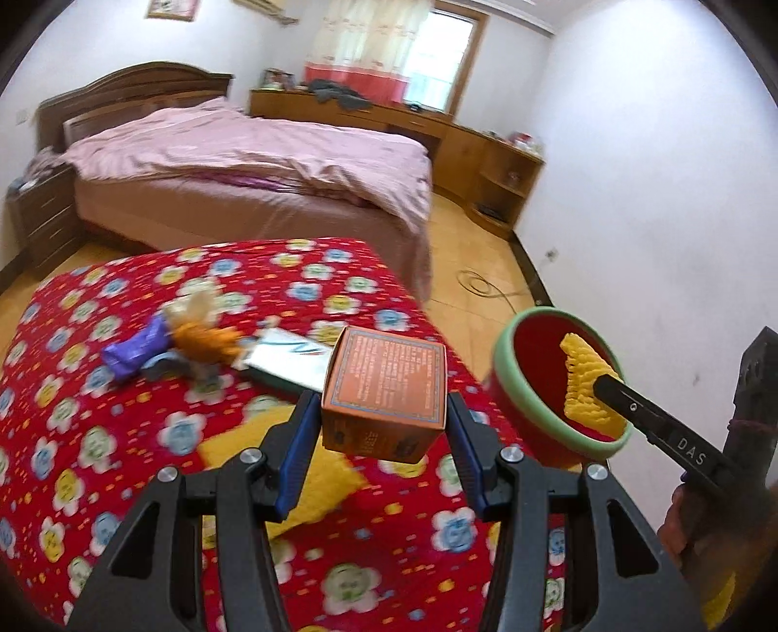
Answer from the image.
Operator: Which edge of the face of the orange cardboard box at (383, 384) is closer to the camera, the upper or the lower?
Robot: lower
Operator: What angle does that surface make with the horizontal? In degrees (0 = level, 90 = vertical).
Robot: 9 degrees
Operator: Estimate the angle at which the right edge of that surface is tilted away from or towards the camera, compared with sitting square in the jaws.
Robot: away by 7 degrees
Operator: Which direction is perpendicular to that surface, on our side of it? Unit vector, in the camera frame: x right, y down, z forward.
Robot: (0.15, -0.68, -0.72)
